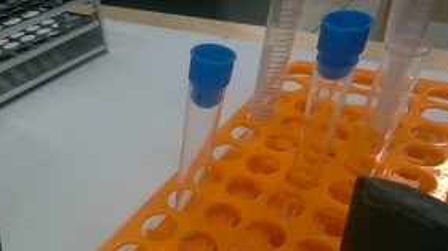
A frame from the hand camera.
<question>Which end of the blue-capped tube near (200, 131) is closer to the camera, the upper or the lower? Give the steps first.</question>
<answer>Ends: upper (217, 44); lower (184, 210)
Axis, lower to upper (right, down, forward): (0.19, -0.78, -0.59)
Result: Upper.</answer>
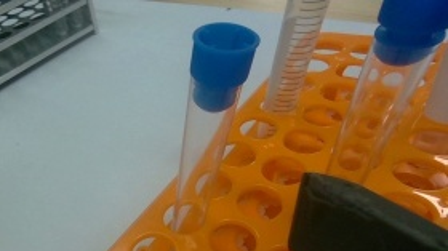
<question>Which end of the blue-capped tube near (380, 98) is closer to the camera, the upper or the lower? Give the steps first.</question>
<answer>Ends: upper (421, 0); lower (348, 179)
Axis, lower to upper (right, down, forward): (-0.07, -0.69, -0.72)
Result: Upper.</answer>
